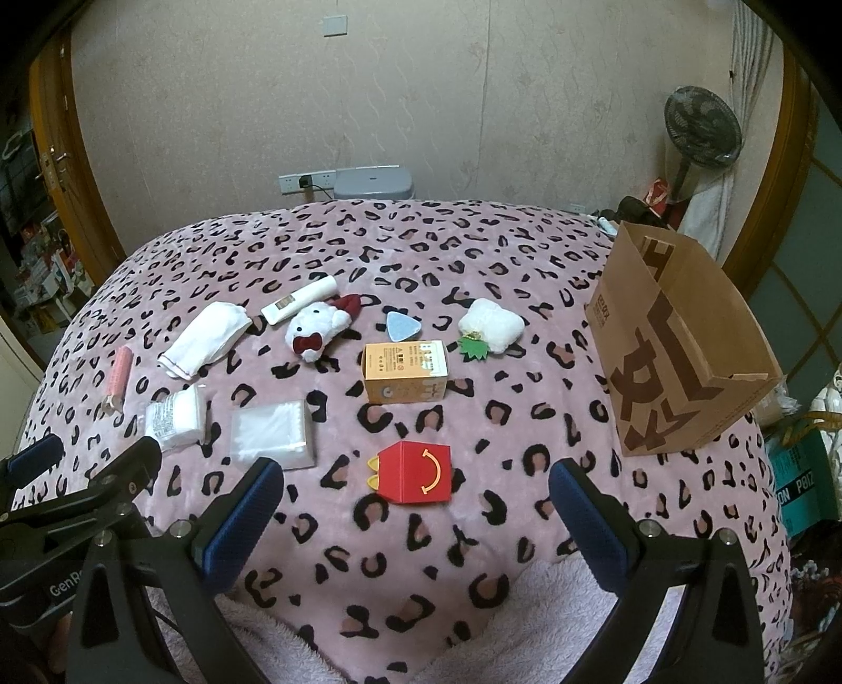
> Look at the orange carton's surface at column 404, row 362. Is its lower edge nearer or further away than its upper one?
Nearer
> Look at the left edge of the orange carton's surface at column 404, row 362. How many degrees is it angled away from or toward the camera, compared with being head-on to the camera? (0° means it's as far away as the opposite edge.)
0°
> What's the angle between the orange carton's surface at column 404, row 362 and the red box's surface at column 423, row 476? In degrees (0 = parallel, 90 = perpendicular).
20°
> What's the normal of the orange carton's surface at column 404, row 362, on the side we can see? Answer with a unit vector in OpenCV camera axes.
x=0.04, y=-0.63, z=-0.78
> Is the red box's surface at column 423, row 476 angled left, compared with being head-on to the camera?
No
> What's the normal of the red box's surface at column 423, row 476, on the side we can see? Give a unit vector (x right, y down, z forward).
x=0.34, y=-0.46, z=-0.82
